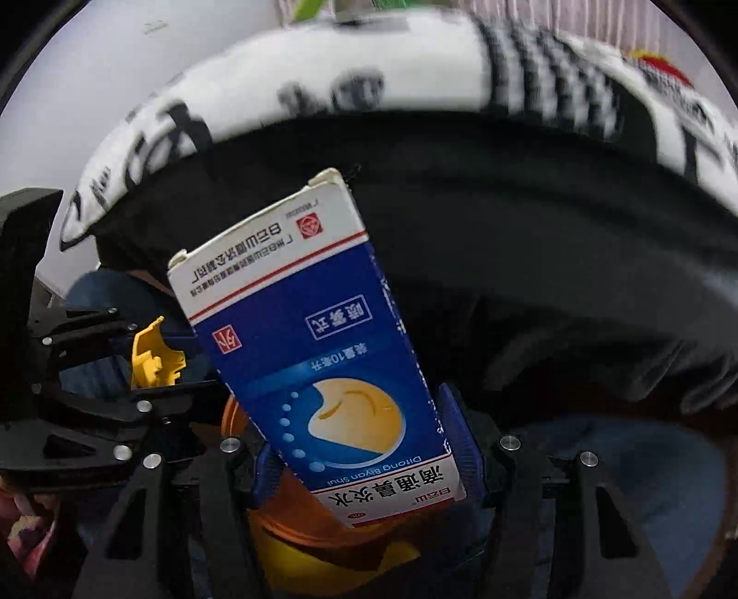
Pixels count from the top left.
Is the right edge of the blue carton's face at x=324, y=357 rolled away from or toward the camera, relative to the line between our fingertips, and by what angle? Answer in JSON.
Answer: {"direction": "away", "degrees": 3}
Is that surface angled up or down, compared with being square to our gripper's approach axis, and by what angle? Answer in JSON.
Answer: {"direction": "down", "degrees": 3}
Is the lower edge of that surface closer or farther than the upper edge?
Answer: Farther
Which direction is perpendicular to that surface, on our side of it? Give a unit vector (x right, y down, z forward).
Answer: x=0.05, y=0.23, z=-0.97
